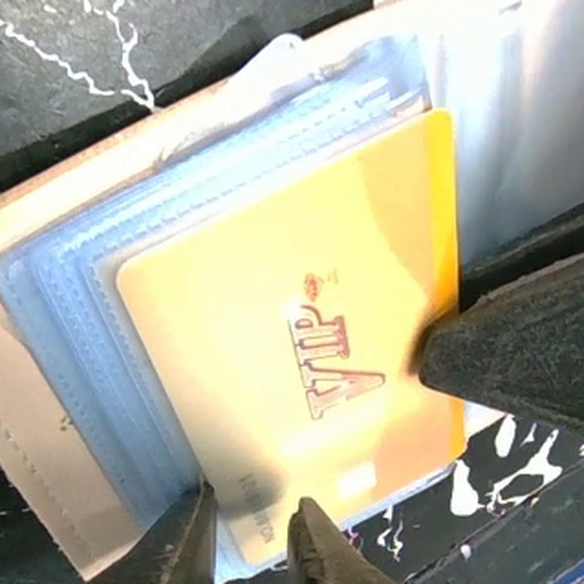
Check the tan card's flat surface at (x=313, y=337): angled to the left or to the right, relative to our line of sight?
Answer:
Right
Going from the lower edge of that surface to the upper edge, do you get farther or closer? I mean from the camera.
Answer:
Closer
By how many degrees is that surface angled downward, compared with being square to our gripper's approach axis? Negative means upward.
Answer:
-11
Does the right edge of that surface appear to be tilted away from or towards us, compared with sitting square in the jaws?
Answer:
Away
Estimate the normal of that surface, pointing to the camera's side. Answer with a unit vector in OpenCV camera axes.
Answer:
x=0.43, y=0.47, z=-0.77
